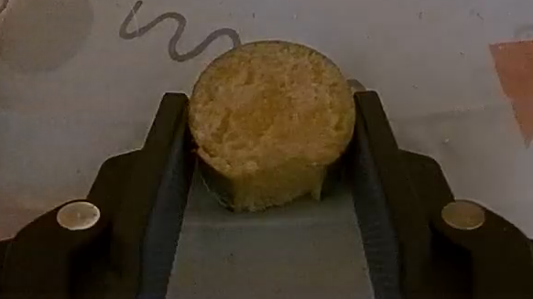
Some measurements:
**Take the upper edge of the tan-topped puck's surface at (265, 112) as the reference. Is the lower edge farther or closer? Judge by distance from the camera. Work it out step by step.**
Normal (right, down, forward): (-0.04, -0.33, -0.94)
Result: closer

